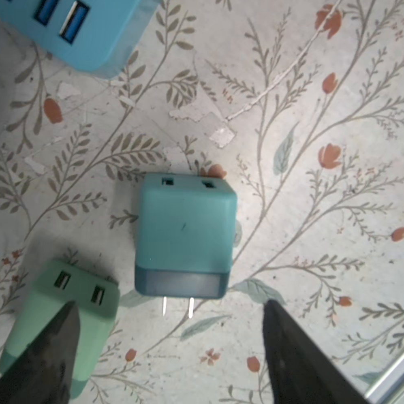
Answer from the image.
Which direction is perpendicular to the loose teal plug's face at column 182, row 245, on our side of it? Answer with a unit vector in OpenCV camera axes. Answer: [0.14, 0.32, -0.94]
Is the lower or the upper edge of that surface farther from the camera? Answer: The lower edge.
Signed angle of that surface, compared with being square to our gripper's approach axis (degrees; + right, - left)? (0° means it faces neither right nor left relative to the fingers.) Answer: 1
